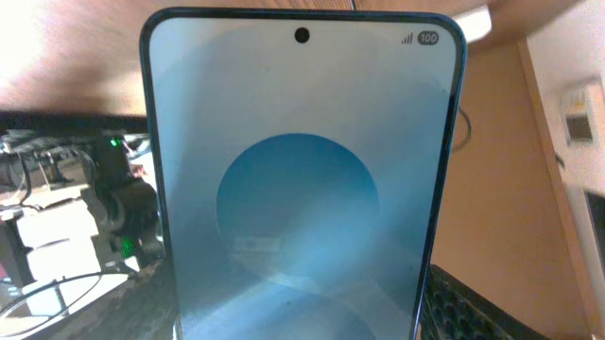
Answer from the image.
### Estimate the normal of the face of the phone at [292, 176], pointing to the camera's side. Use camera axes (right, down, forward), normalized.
(-0.02, 0.28, -0.96)

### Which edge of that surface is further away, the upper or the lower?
the lower edge

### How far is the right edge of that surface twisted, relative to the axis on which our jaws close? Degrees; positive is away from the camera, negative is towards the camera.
-1

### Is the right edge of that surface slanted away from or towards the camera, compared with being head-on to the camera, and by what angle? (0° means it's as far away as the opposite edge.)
3° towards the camera

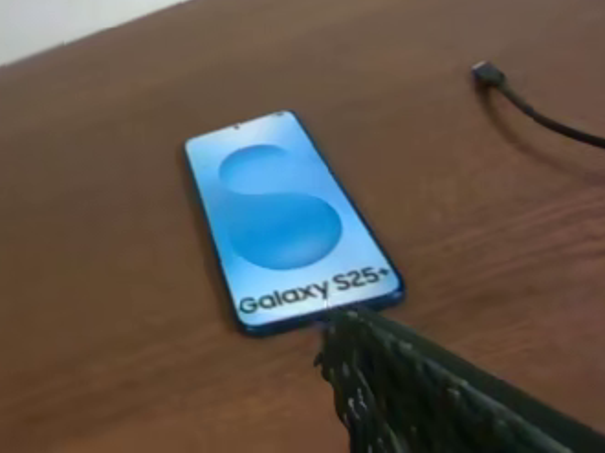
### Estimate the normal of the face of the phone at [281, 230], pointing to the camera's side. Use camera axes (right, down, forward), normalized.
(-0.11, -0.69, -0.71)

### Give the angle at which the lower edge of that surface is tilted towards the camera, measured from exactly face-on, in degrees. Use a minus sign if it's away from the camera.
44

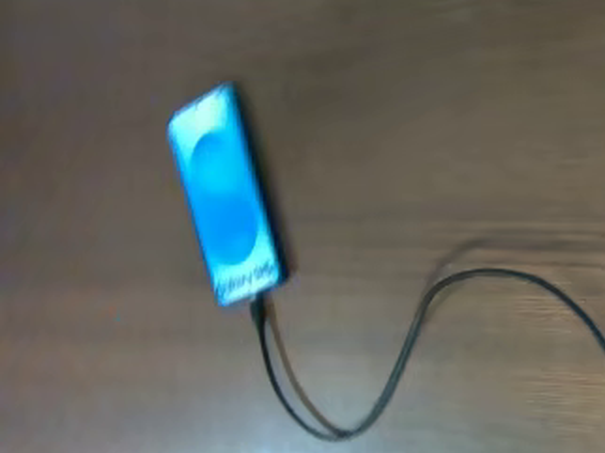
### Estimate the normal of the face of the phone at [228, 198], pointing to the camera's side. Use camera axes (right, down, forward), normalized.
(-0.72, 0.00, -0.69)

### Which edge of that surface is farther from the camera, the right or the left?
the left edge

